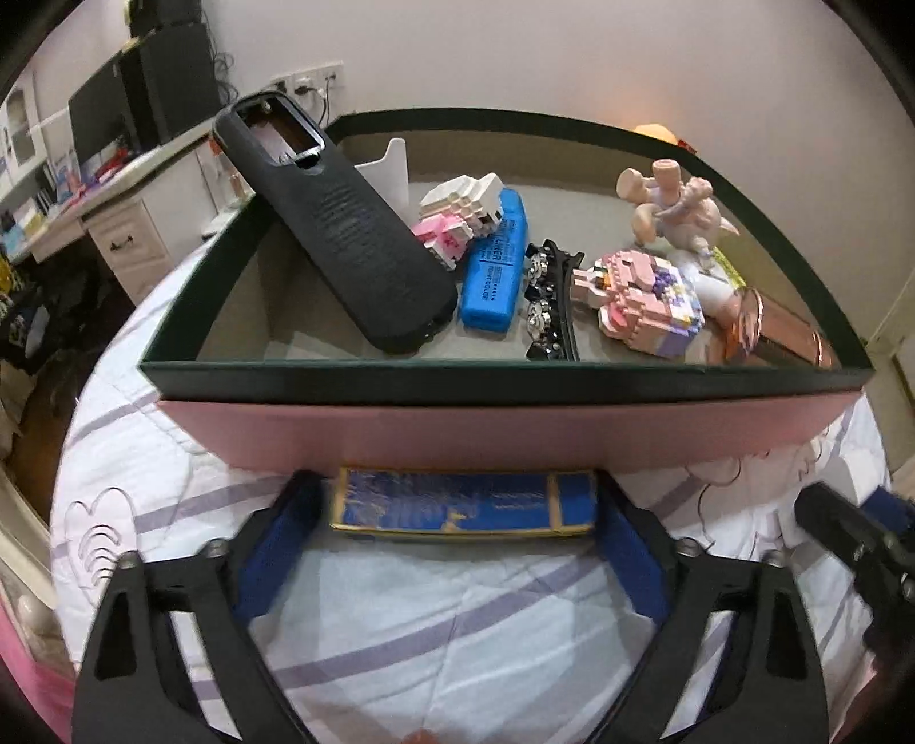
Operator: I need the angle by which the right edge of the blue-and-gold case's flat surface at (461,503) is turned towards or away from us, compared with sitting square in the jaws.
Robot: 0°
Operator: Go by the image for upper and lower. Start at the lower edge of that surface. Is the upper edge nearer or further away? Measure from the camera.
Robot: Further away
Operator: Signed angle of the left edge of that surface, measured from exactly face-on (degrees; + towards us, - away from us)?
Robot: 3
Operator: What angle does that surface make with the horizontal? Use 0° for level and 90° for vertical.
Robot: 2°
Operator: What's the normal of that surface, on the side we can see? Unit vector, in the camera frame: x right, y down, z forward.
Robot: x=0.04, y=-0.55, z=-0.84
